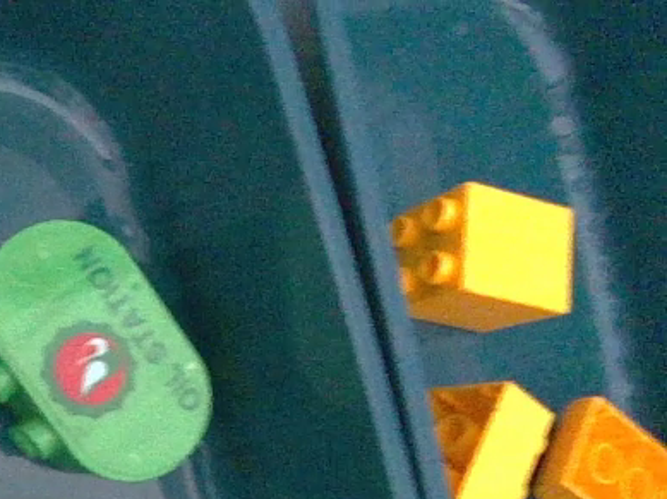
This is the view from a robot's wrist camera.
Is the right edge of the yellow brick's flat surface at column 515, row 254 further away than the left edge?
Yep.
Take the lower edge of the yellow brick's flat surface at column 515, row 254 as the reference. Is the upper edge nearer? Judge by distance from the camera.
Nope.
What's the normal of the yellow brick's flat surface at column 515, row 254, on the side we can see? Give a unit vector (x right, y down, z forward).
(0.57, -0.24, -0.79)
